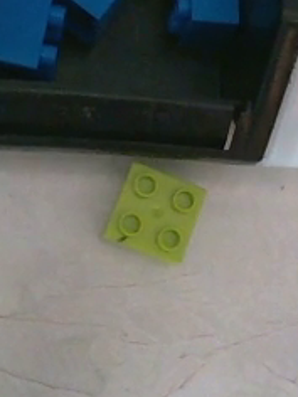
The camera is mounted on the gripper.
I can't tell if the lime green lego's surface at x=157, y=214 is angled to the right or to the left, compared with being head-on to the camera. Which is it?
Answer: Right.
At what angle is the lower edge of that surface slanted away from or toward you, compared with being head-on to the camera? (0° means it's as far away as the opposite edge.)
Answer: Toward by 3 degrees.
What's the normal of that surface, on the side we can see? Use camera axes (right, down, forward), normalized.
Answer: [0.14, -0.08, -0.99]
